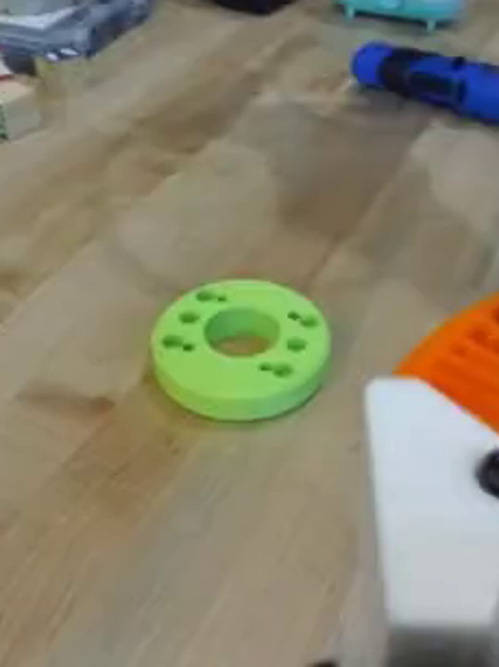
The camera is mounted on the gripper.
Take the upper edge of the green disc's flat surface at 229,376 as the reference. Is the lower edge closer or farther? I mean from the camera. closer
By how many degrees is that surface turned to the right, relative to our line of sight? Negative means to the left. -2
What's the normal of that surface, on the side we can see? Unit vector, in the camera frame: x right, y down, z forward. x=-0.01, y=-0.73, z=-0.68
